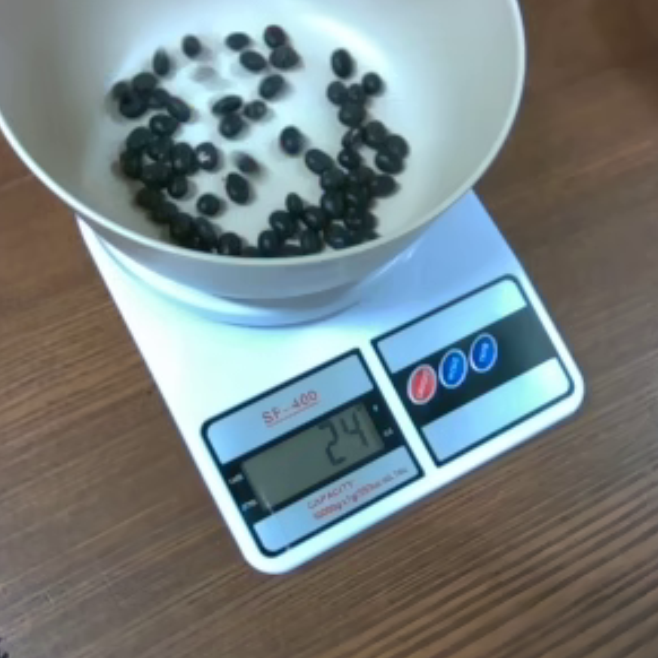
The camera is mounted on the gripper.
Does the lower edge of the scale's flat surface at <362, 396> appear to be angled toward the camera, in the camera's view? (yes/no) Yes
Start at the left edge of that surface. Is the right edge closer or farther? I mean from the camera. Farther
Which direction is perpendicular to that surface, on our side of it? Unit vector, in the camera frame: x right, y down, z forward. (0.12, -0.27, -0.95)
